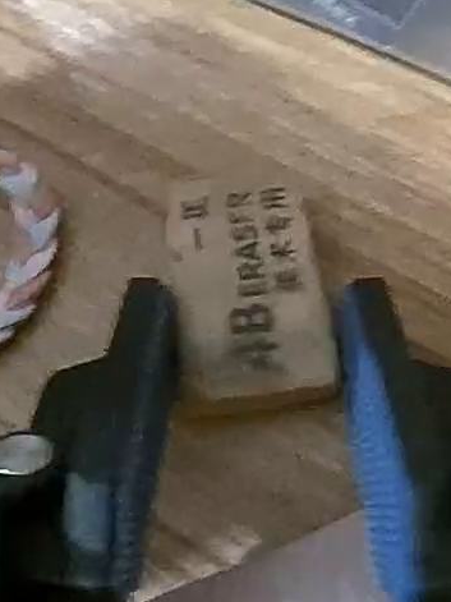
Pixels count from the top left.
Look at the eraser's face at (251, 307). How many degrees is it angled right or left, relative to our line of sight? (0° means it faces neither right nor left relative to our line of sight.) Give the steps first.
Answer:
Normal (right, down, forward): [-0.05, -0.36, -0.93]
Result: 1 degree left.
